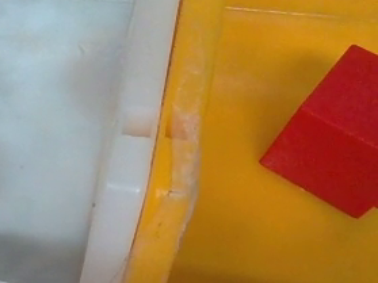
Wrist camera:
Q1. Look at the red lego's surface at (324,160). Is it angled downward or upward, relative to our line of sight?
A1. Down.

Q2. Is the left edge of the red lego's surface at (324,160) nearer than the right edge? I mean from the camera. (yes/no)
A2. No.

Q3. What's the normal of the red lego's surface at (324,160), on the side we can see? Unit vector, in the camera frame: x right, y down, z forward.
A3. [-0.46, 0.63, -0.62]

